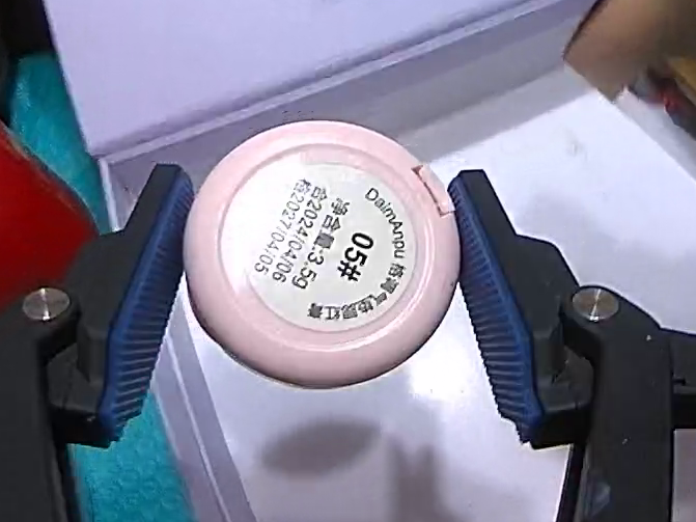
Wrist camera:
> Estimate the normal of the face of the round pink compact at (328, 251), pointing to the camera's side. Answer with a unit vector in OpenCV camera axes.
[0.11, -0.19, -0.97]
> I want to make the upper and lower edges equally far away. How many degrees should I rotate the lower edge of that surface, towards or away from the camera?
Turn it 12° away from the camera.
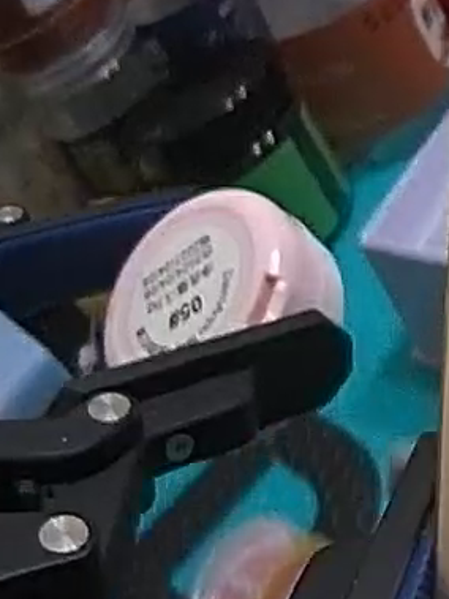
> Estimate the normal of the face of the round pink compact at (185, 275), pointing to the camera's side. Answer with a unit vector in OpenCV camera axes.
[-0.62, -0.44, -0.65]
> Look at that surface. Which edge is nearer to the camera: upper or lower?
Lower.
